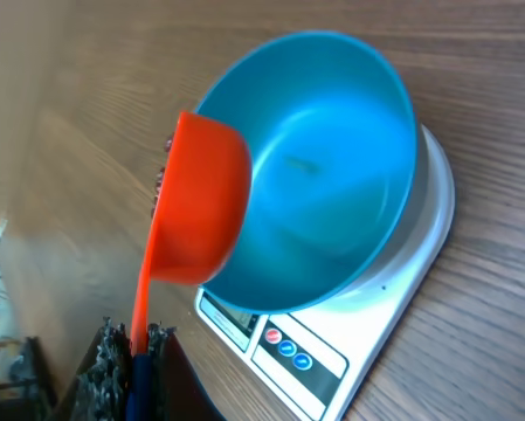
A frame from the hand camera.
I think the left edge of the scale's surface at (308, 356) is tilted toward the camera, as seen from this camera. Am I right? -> No
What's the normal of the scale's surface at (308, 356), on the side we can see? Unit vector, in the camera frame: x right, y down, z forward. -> x=-0.63, y=-0.11, z=-0.77
